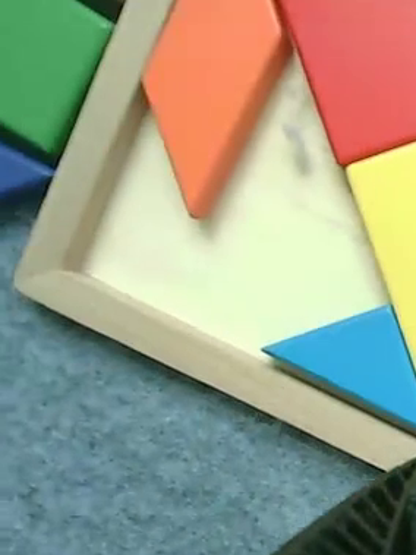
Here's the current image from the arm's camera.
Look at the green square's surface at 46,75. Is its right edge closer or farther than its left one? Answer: Closer
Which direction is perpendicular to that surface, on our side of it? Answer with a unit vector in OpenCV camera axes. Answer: x=-0.36, y=0.04, z=-0.93
